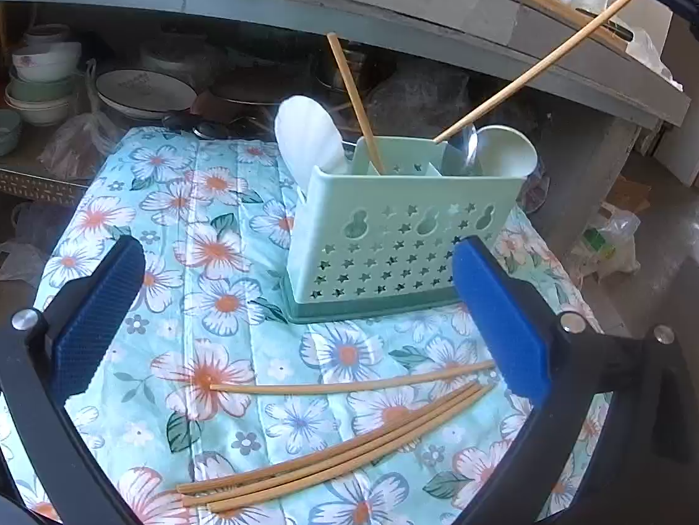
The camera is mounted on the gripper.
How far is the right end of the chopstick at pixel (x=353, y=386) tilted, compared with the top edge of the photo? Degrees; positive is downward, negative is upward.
-5
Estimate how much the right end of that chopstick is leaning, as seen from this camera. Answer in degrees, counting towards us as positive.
-20
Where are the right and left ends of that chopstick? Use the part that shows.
(x=494, y=362) and (x=209, y=387)
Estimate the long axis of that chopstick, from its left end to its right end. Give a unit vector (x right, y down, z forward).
x=0.95, y=0.01, z=0.30
